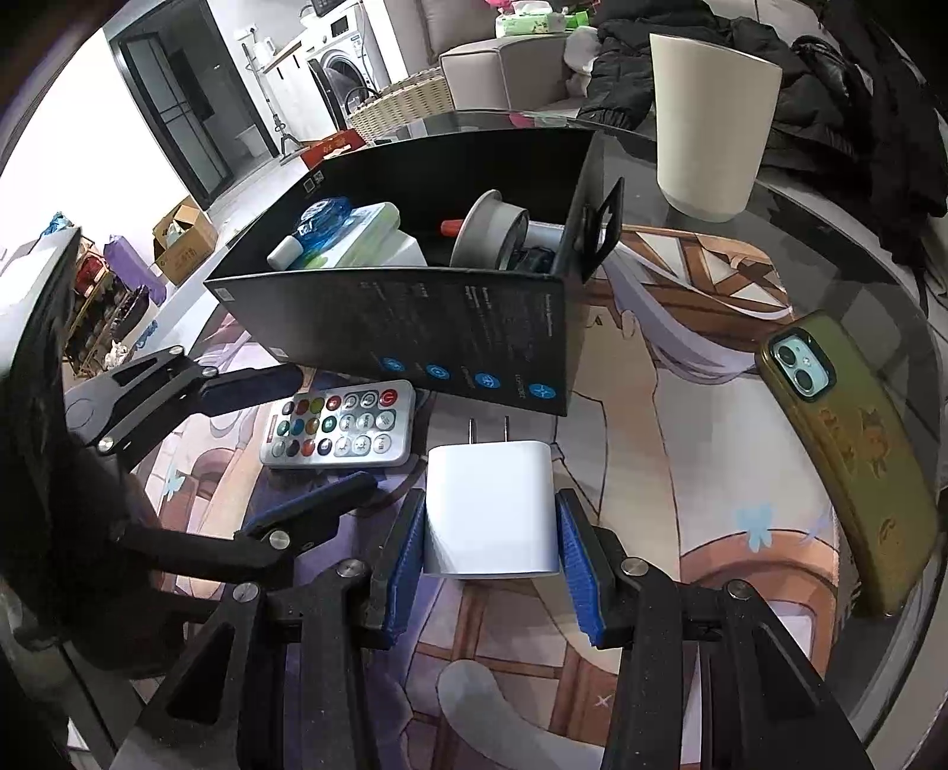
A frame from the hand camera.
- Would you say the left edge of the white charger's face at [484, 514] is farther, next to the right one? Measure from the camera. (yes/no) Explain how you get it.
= Normal (right, down, forward): x=-0.17, y=-0.57, z=-0.80
Result: yes
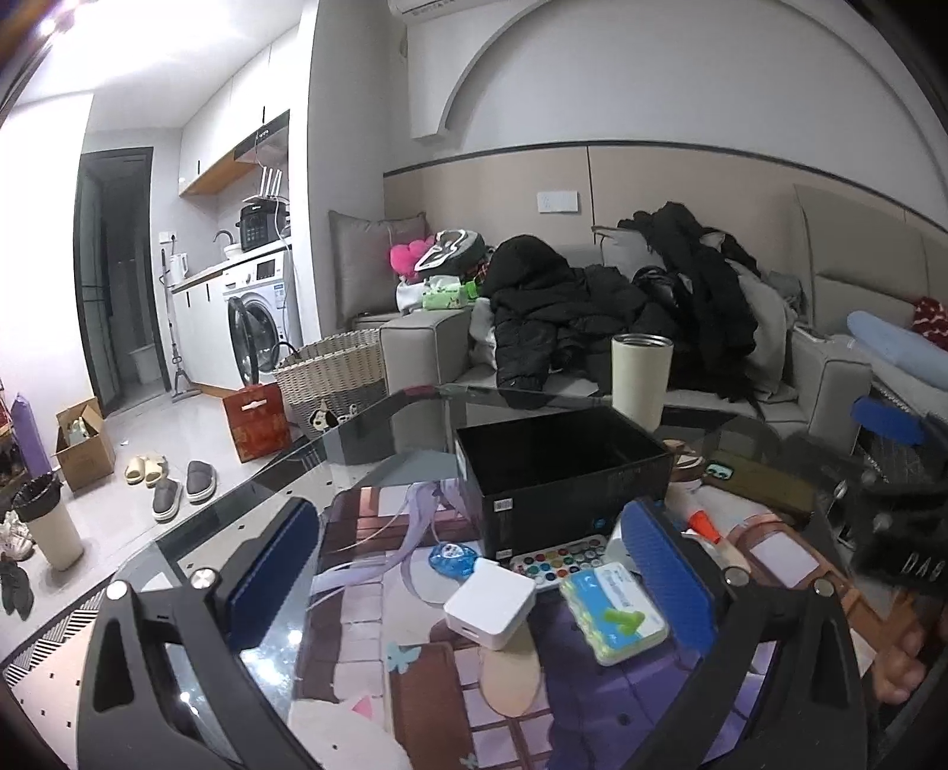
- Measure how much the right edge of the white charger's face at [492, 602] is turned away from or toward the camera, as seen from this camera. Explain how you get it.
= Normal (right, down, forward): x=-0.05, y=-0.94, z=-0.34
Result: toward the camera by 1°
